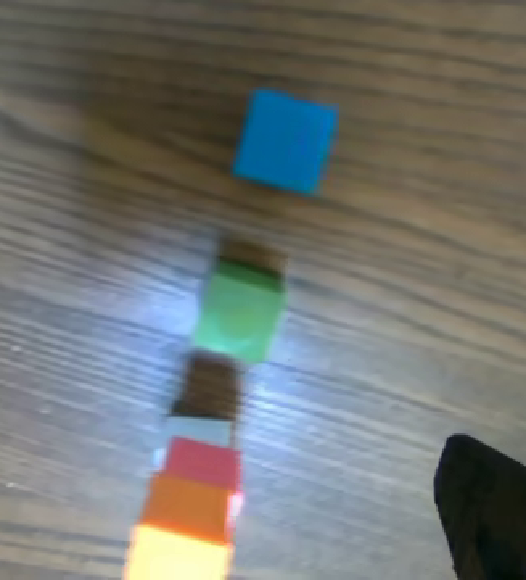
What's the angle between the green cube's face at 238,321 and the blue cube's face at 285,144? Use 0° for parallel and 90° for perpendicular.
1°
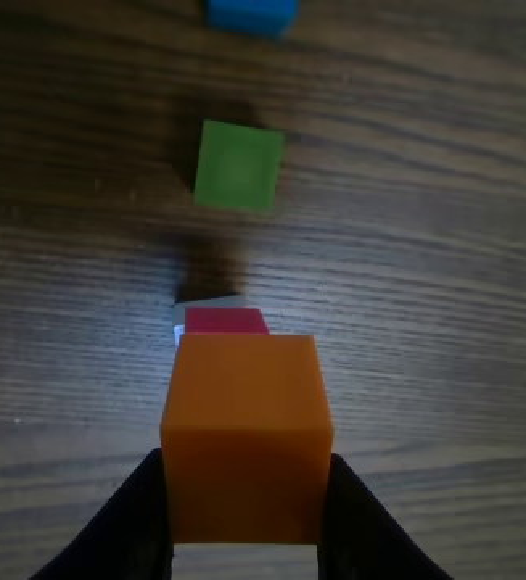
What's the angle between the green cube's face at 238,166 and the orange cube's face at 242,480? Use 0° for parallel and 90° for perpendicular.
8°
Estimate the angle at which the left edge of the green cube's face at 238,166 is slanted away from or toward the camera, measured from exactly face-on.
toward by 8°
